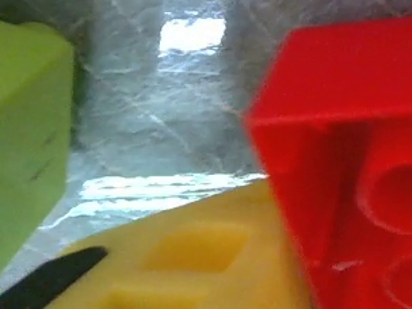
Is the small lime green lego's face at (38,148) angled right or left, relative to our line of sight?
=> Right.
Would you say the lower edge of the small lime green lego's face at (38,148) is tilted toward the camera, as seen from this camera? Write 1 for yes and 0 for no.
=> 0
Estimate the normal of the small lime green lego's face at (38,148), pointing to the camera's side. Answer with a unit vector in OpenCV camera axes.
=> (0.95, 0.28, -0.16)
